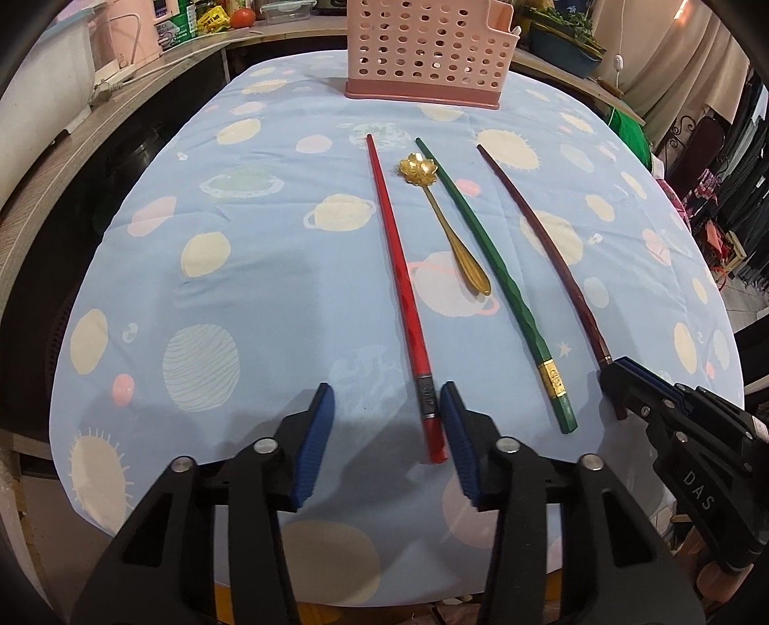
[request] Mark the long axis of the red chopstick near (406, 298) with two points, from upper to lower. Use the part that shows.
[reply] (368, 134) and (439, 463)
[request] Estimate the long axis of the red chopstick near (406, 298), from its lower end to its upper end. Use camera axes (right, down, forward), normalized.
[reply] [-0.15, -0.89, 0.43]
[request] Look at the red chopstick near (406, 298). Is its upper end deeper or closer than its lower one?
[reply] Deeper
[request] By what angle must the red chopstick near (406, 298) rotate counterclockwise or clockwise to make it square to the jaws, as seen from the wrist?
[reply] Turn it clockwise by 12°
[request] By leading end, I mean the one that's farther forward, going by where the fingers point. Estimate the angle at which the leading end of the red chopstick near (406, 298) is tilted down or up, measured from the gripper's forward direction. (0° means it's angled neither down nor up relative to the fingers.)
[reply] Up by 48°
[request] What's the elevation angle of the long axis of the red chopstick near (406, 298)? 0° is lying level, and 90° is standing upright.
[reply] 0°
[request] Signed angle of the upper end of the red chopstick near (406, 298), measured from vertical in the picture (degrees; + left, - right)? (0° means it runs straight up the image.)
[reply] 12
